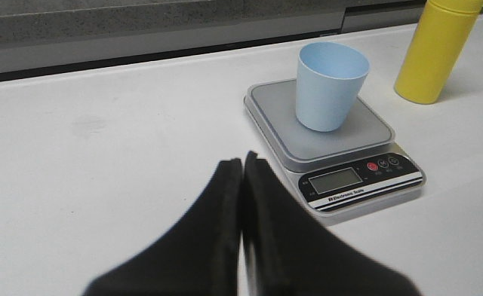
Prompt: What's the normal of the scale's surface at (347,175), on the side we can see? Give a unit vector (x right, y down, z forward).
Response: x=0.10, y=-0.63, z=-0.77

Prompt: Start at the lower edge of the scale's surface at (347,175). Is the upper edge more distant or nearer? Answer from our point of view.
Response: More distant

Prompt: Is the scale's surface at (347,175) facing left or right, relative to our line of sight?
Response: Right

